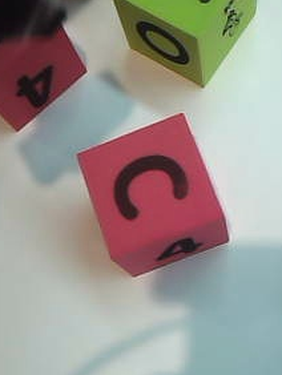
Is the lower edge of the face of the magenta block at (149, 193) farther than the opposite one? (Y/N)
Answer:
N
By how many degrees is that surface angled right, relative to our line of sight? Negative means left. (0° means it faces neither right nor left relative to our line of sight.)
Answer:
-10
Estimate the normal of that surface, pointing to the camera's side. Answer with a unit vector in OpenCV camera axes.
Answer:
(-0.17, -0.29, -0.94)
